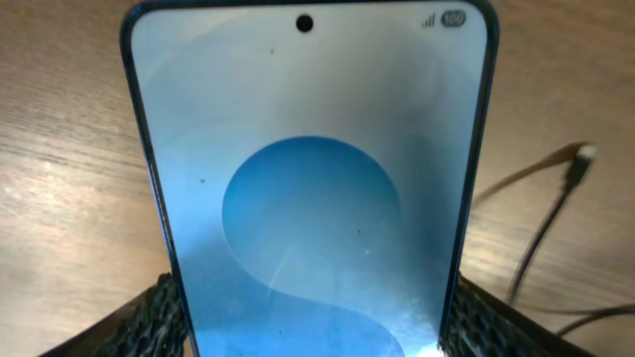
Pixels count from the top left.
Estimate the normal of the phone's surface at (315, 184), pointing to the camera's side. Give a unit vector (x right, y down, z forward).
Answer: [-0.02, 0.36, -0.93]
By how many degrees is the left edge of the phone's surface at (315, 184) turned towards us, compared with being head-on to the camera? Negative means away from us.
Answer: -2
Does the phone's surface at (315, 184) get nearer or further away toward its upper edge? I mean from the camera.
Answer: nearer
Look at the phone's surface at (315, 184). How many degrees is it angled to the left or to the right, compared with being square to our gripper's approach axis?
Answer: left by 1°
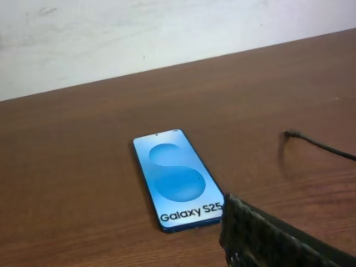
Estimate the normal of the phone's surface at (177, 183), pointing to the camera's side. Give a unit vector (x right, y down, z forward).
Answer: [-0.06, -0.81, -0.59]
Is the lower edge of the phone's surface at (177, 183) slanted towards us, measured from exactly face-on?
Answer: yep
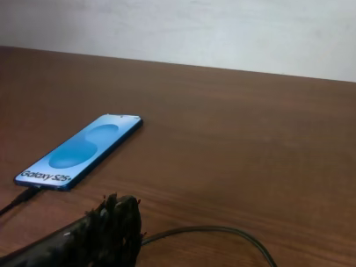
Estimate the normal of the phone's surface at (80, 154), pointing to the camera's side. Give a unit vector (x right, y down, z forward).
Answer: [-0.18, -0.83, -0.52]
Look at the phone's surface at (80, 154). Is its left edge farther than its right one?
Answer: yep
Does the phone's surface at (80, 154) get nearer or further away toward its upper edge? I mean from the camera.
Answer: further away
